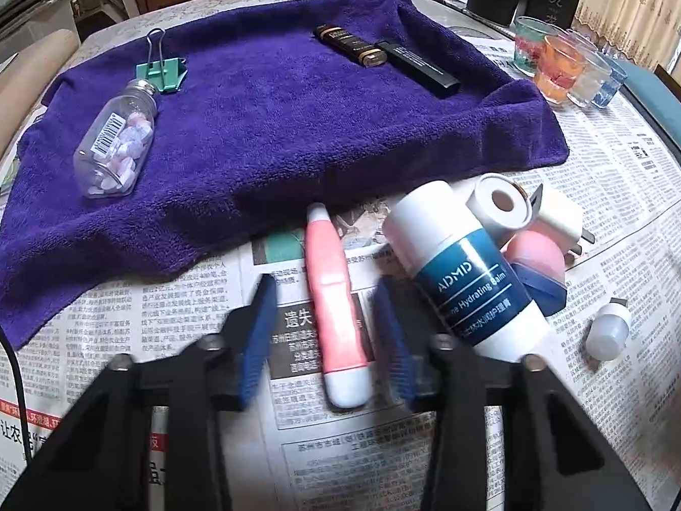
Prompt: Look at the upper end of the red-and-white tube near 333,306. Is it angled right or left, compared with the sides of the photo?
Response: Left

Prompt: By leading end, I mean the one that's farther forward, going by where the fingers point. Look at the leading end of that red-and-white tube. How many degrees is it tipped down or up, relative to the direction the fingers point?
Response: 40 deg up

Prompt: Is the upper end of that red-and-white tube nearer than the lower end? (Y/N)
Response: N

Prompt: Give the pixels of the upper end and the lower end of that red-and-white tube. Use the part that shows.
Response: 315,203 and 351,408

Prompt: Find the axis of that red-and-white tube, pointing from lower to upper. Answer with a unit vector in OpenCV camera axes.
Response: [-0.18, -0.90, 0.41]

